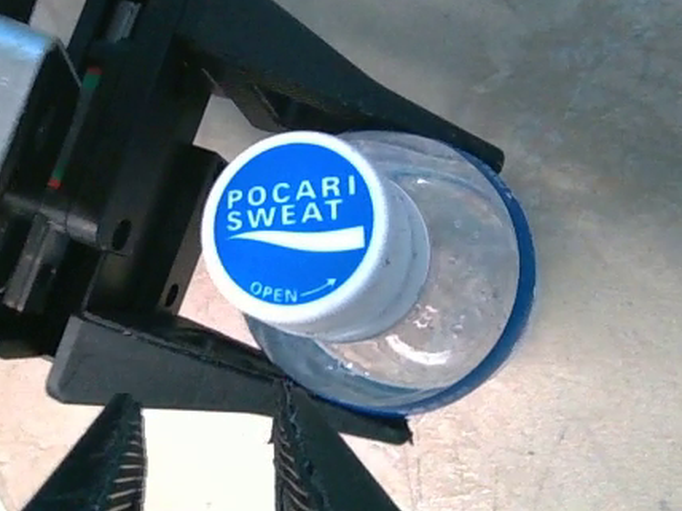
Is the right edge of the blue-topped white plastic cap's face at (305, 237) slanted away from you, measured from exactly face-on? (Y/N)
N

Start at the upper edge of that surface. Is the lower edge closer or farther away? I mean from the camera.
closer

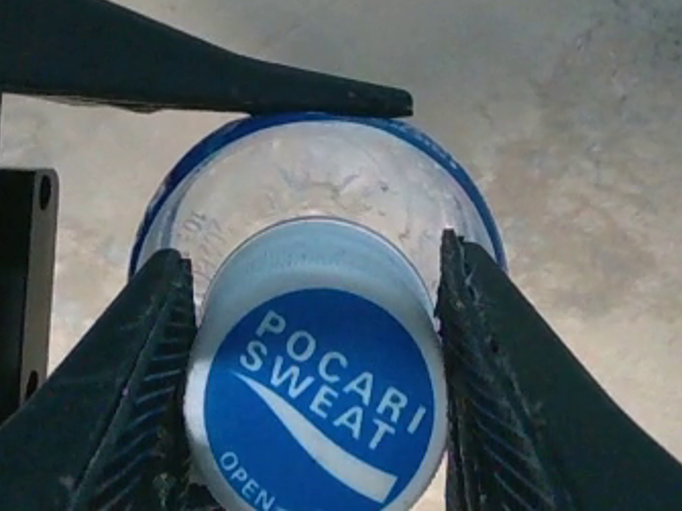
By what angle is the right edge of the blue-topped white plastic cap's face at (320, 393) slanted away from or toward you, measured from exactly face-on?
away by 2°

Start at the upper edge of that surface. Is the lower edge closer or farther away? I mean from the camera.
farther away

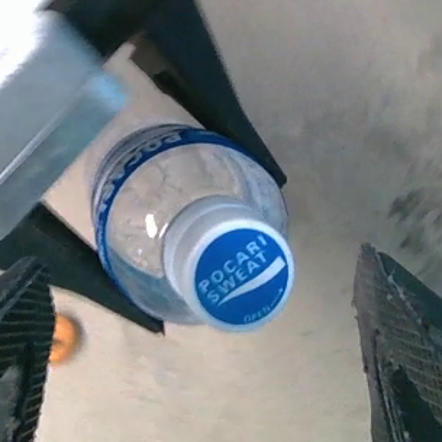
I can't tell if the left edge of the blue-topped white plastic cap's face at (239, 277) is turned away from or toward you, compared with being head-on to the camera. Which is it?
toward

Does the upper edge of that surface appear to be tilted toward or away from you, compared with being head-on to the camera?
toward

